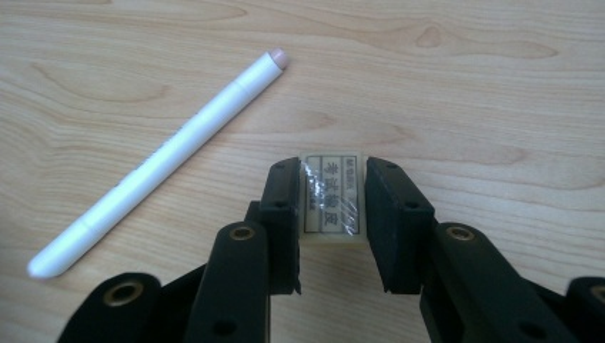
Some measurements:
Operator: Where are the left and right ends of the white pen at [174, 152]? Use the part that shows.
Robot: [34, 276] and [285, 54]
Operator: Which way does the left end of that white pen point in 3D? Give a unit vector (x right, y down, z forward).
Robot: [-0.69, 0.69, -0.19]
